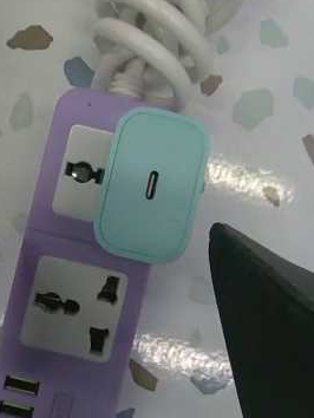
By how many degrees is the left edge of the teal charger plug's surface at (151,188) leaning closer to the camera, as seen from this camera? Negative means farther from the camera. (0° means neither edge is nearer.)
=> 6
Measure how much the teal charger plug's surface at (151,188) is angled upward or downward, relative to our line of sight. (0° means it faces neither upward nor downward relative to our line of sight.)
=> 0 degrees
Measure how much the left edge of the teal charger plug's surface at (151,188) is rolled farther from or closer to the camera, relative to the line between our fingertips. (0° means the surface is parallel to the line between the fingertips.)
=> 0 degrees
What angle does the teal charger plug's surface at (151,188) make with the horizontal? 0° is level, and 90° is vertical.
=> 3 degrees
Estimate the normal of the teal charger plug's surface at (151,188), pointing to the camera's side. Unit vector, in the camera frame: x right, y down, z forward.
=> [0.11, 0.04, -0.99]
